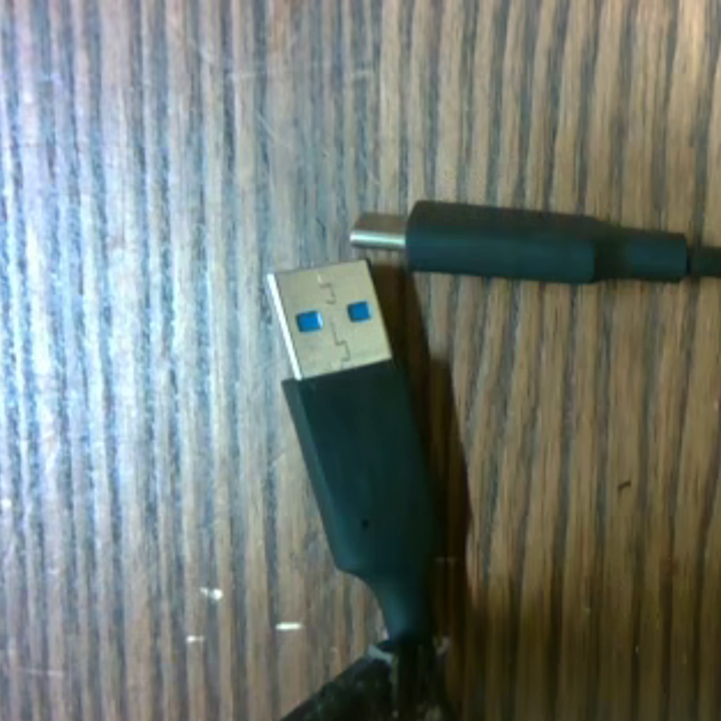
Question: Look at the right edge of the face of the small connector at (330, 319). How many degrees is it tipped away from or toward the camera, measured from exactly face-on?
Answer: toward by 3 degrees

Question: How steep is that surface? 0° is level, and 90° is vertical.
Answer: 21 degrees

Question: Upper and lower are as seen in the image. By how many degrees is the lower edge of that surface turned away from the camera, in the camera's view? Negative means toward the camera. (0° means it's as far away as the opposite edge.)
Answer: -17

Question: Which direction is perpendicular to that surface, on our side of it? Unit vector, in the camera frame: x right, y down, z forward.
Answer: [-0.03, -0.24, -0.97]

